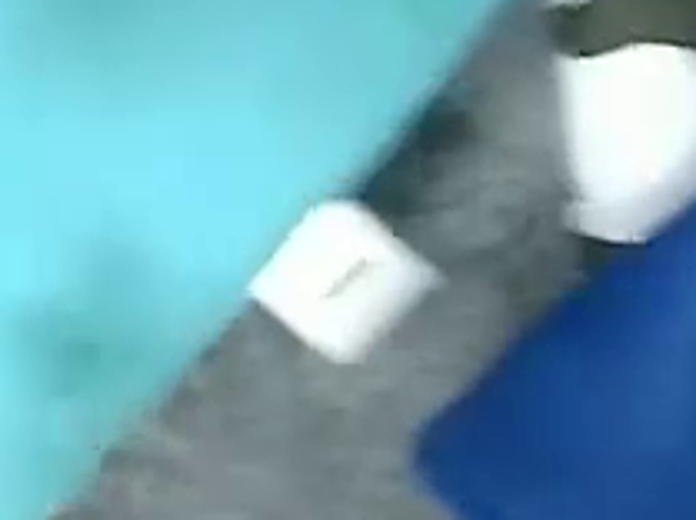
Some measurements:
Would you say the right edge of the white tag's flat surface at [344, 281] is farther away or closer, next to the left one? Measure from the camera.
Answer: Farther away
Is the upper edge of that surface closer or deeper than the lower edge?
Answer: Closer
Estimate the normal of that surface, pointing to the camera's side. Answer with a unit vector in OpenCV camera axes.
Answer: (0.14, 0.45, -0.88)
